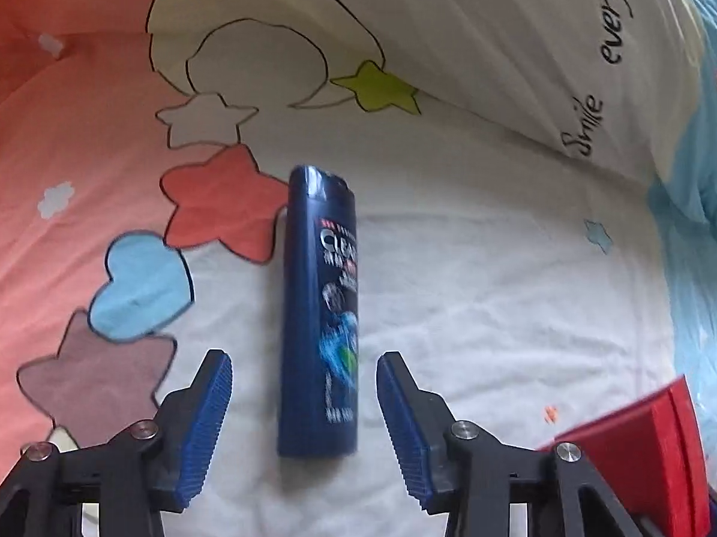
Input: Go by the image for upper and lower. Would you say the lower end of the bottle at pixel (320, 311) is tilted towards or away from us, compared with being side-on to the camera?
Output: Towards.
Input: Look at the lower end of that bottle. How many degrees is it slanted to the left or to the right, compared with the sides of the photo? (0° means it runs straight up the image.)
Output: 1° left.
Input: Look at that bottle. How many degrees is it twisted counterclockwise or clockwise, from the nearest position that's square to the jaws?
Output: 3° CW.
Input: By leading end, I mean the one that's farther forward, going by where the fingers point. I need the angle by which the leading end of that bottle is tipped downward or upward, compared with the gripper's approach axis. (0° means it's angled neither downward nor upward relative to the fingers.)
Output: 53° up.
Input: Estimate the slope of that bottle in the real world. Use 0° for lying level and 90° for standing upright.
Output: 0°.
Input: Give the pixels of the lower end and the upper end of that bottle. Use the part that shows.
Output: (316, 457) and (323, 165)
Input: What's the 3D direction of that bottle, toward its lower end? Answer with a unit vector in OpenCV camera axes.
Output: [0.02, 0.93, -0.37]
